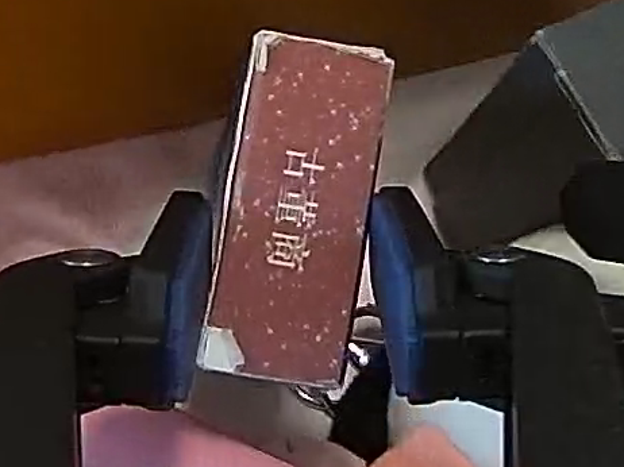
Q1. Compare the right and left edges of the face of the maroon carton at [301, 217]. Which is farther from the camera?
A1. right

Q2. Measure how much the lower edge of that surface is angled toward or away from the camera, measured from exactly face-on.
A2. toward by 13 degrees

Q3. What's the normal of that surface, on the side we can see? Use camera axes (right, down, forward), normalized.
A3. x=0.15, y=-0.20, z=-0.97

